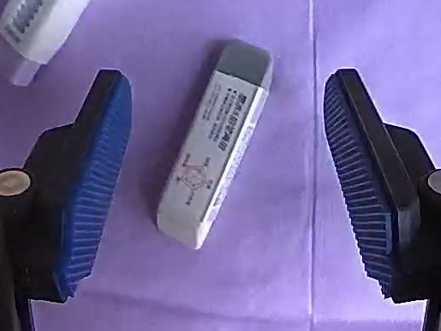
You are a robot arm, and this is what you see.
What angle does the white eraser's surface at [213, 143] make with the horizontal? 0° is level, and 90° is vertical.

1 degree

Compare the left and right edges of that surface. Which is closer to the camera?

right

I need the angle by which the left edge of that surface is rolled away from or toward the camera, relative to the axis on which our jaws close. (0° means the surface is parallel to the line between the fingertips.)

away by 19 degrees

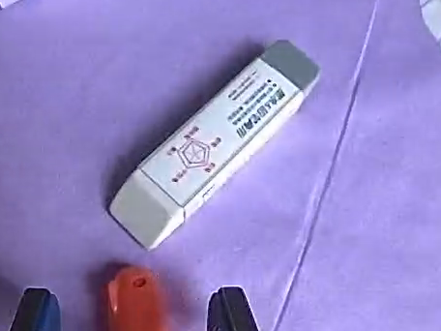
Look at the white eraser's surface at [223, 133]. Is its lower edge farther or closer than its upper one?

closer

